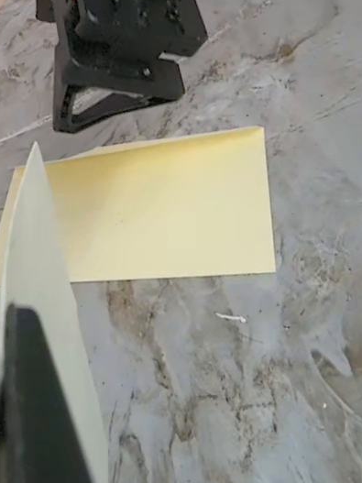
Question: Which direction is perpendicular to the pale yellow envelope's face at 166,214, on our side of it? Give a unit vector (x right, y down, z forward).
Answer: [-0.31, -0.53, -0.79]

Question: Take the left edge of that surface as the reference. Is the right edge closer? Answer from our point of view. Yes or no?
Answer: yes

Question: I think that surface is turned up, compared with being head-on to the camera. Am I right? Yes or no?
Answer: yes

